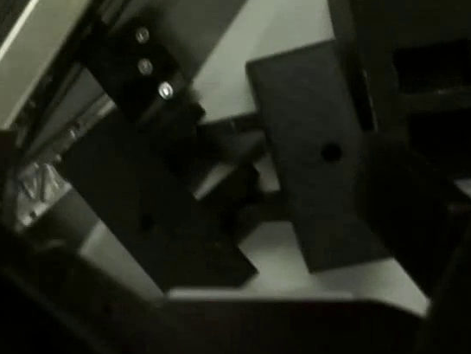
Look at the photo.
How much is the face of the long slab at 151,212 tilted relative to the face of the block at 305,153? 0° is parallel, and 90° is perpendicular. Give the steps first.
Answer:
Normal (right, down, forward): [0.17, 0.13, -0.98]
Other normal: [-0.02, 0.15, -0.99]
Result: 11°
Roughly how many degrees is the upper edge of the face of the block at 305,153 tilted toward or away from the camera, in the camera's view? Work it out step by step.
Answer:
Normal (right, down, forward): [-0.02, 0.15, -0.99]
Result: Toward by 7°
